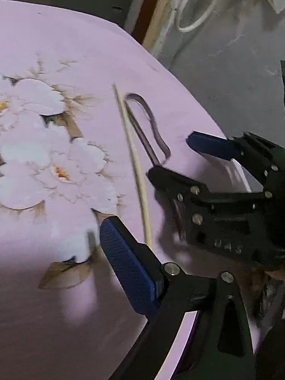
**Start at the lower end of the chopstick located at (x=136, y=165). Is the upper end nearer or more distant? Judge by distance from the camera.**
more distant

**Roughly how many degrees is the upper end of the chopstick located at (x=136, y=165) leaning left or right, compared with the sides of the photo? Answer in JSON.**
{"direction": "left", "degrees": 12}

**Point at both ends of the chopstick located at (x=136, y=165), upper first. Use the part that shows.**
(x=113, y=84) and (x=148, y=249)

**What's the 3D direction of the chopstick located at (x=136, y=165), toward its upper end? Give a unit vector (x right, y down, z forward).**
[-0.18, -0.87, 0.45]

